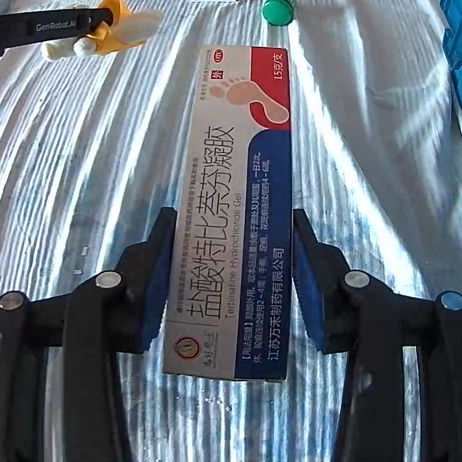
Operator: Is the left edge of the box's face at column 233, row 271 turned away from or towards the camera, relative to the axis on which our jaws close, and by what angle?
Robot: 0°.
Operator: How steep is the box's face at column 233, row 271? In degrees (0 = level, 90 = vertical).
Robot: 8°.
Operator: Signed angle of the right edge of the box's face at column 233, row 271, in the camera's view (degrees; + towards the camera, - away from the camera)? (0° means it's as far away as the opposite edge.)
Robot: -1
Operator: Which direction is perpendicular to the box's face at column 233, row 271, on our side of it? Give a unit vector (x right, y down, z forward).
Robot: (0.01, -0.25, -0.97)
